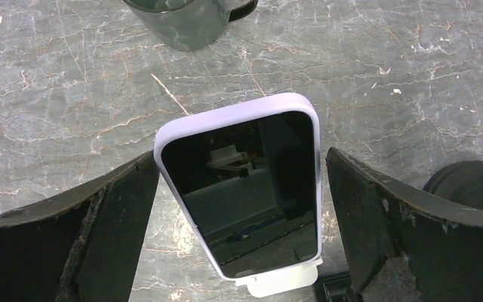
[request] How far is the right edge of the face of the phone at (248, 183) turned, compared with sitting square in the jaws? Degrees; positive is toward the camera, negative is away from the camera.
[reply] -9
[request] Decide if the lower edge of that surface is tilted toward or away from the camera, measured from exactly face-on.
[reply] Away.
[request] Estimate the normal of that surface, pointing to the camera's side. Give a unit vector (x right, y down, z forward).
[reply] x=0.15, y=0.69, z=-0.71
